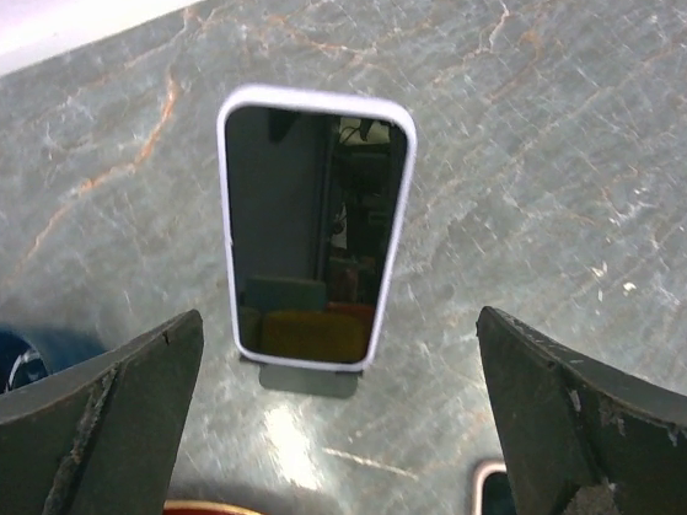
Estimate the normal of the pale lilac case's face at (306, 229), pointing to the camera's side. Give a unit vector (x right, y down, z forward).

[-0.08, 0.66, -0.74]

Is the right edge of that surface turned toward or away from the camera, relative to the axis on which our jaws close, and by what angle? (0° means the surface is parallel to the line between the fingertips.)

5° toward.

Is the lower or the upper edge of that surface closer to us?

Upper.

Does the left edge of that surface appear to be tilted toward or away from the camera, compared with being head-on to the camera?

Away.

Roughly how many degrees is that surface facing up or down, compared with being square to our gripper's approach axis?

9° up.

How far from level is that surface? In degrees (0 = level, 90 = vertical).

51°.

